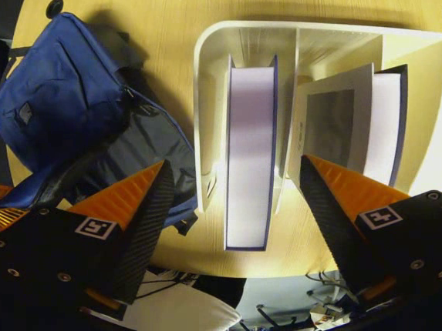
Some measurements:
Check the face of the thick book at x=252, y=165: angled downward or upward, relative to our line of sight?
down

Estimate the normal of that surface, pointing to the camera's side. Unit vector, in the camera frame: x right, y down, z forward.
x=-0.10, y=0.33, z=-0.94

